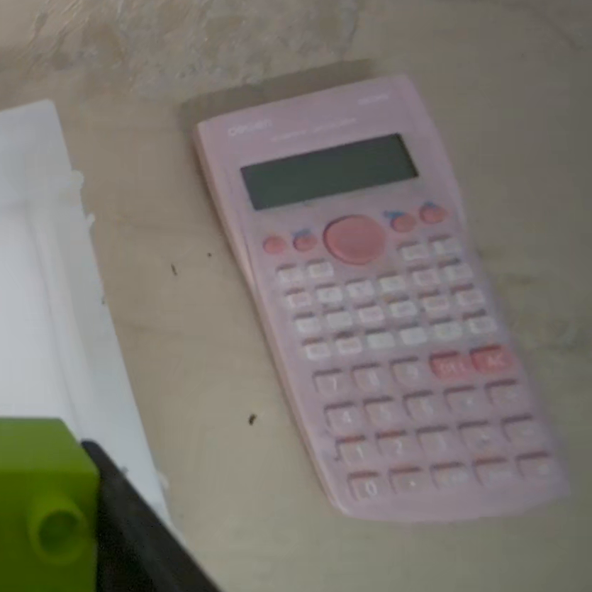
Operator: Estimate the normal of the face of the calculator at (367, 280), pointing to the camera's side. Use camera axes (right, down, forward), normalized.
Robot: [0.43, -0.11, -0.89]
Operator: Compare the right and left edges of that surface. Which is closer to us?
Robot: Left
